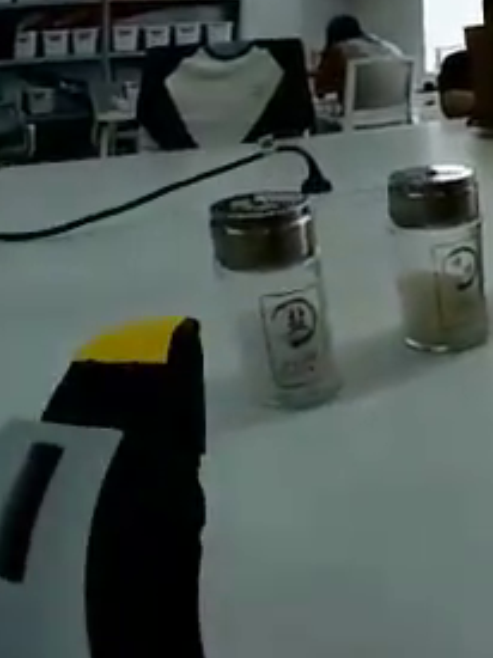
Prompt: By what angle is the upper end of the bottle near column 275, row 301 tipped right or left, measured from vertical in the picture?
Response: 11° left

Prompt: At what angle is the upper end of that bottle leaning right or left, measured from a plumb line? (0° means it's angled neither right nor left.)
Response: 0°

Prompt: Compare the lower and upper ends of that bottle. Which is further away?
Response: Lower

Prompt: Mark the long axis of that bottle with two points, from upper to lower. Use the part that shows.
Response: column 259, row 192 and column 300, row 408

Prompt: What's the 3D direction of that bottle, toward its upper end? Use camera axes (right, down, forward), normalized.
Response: x=-0.17, y=-0.89, z=-0.42

